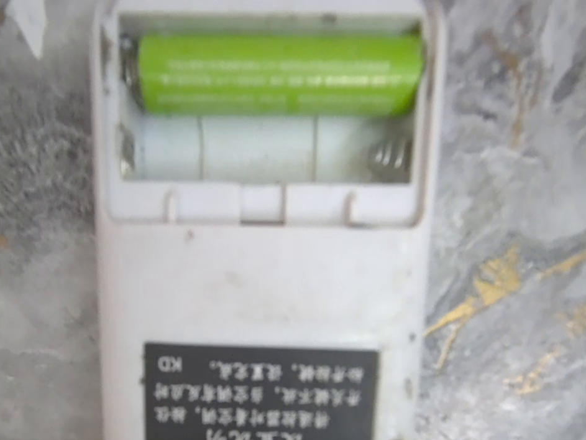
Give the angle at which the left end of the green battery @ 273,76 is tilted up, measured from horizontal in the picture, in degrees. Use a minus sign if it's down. -1
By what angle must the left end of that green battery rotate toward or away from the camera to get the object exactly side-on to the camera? 0 degrees
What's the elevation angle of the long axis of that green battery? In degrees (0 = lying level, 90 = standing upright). 2 degrees
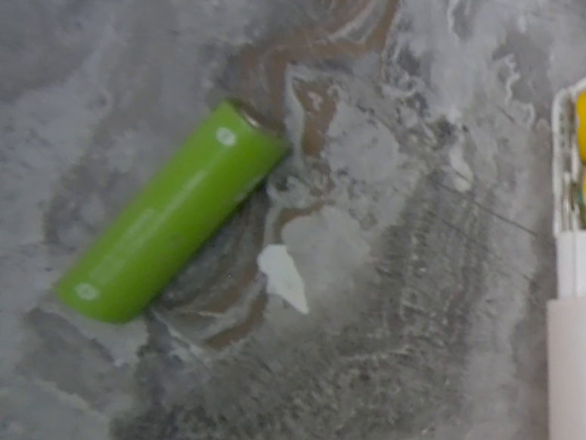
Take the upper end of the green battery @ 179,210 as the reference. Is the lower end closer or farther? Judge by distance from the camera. farther
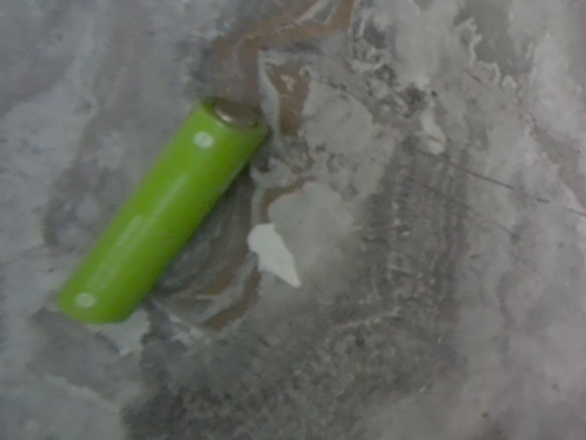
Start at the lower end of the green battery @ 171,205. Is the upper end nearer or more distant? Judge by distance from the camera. nearer
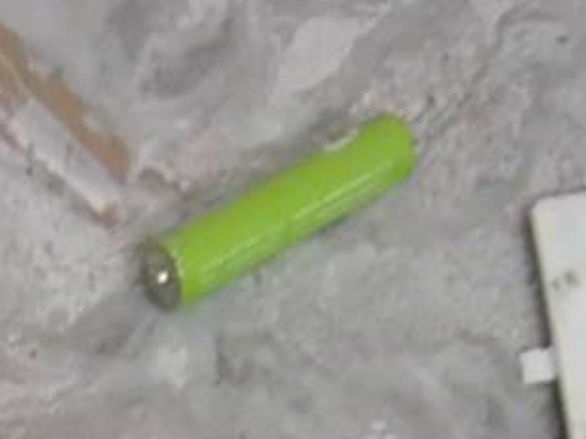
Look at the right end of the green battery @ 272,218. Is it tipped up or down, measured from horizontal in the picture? up
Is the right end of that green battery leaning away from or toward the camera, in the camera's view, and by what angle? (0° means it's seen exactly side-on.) away from the camera by 32 degrees
